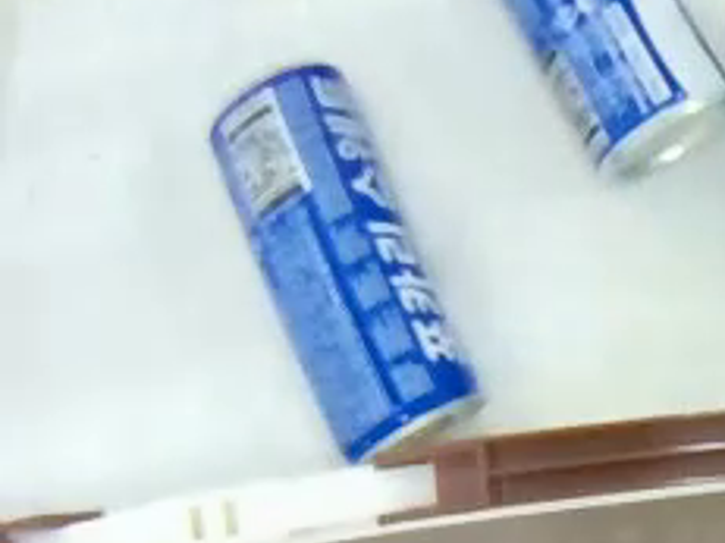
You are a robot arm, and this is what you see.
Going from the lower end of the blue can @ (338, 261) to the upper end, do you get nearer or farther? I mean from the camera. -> Farther.
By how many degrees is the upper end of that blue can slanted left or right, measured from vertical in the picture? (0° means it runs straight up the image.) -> Left by 23 degrees.
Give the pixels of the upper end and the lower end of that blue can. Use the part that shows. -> (268, 78) and (419, 440)
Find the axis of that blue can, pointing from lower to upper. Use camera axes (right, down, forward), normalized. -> x=-0.41, y=-0.87, z=0.28
